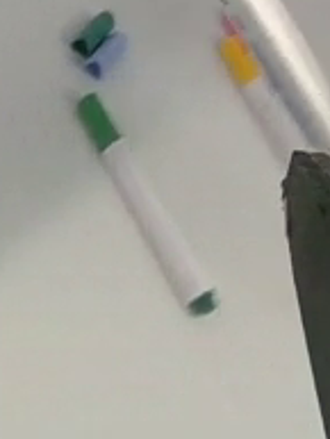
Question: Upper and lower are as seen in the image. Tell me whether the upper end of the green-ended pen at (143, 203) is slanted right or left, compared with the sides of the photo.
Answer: left

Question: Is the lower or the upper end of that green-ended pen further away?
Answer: the upper end

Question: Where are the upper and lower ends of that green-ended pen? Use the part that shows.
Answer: (81, 97) and (208, 313)

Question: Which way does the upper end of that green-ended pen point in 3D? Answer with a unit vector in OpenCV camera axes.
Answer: (-0.48, -0.81, 0.32)

